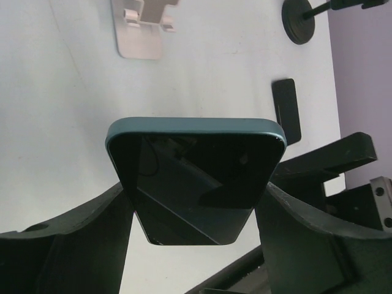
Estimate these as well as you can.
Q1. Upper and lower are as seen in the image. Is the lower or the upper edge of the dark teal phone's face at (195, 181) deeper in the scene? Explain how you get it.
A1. Normal (right, down, forward): [0.00, 0.76, -0.65]
Result: Lower

